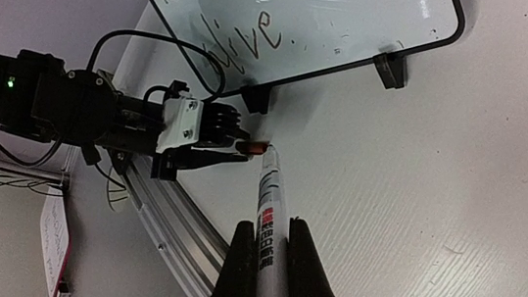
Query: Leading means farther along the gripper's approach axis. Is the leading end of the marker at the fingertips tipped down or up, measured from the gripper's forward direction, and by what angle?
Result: 23° down
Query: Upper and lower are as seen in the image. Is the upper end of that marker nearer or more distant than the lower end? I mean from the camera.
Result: more distant
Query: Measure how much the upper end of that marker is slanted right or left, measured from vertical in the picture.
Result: 1° left
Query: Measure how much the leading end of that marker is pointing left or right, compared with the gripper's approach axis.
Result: 1° left
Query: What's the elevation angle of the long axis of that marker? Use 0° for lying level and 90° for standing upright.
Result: 43°
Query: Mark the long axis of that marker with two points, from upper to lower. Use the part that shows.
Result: x=271, y=145 and x=273, y=296
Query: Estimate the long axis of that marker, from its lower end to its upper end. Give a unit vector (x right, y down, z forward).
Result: [0.02, -0.31, 0.95]
